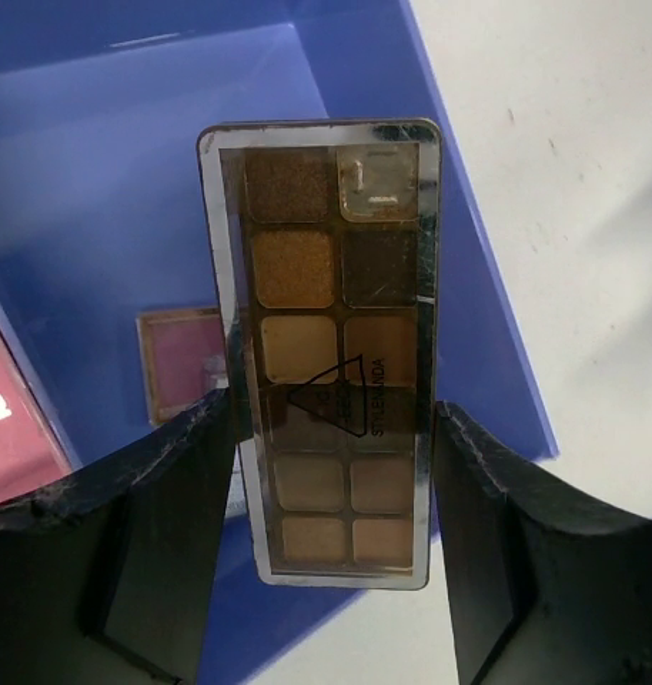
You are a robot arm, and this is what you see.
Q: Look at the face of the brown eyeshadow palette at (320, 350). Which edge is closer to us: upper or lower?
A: The upper edge
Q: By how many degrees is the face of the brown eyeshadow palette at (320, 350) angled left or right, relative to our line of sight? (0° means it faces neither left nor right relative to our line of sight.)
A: Left by 7 degrees
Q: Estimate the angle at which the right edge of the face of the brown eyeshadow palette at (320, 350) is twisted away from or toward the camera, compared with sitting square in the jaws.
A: Toward the camera by 3 degrees
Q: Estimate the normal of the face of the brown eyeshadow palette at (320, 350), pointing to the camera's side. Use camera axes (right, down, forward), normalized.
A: (-0.10, 0.40, -0.91)
